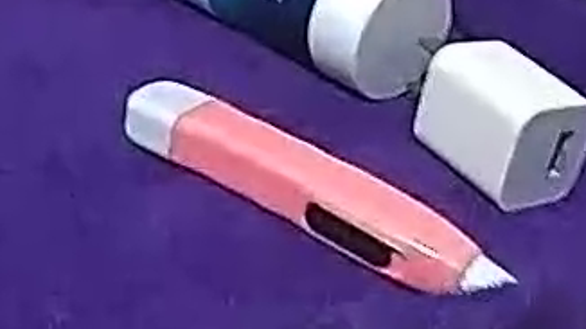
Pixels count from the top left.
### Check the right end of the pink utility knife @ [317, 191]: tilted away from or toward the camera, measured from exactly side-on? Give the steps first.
Ends: right [500, 297]; left [128, 98]
Axis, left to right (right, down, forward): x=0.82, y=0.43, z=-0.37
Result: Toward.

